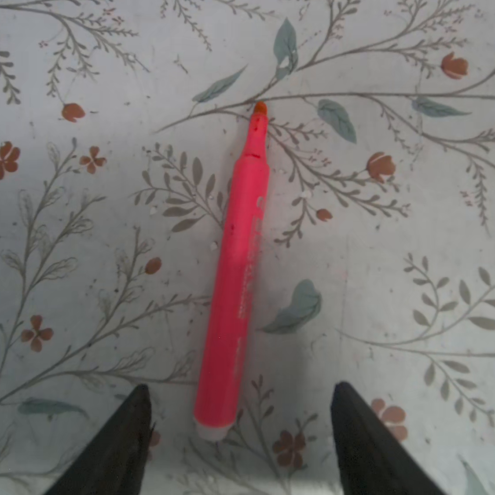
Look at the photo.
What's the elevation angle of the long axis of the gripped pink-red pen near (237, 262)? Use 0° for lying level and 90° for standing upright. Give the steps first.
Ends: upper (262, 102); lower (209, 440)
Axis, lower to upper (right, down, forward): x=0.16, y=-0.98, z=0.10
Up: x=-0.08, y=-0.11, z=-0.99
Result: 0°

